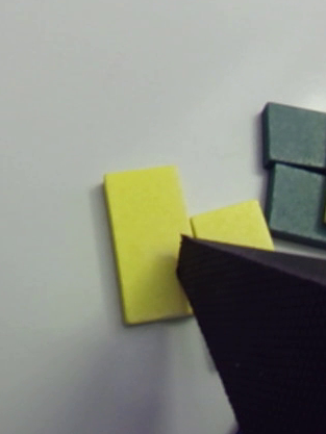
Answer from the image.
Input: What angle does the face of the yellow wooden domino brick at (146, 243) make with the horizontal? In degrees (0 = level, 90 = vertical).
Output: 0°
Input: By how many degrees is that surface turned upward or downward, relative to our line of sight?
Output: 15° up
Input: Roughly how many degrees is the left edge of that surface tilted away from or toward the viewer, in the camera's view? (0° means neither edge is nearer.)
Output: 8° toward
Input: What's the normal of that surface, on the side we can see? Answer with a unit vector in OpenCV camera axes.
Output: [0.16, -0.30, -0.94]
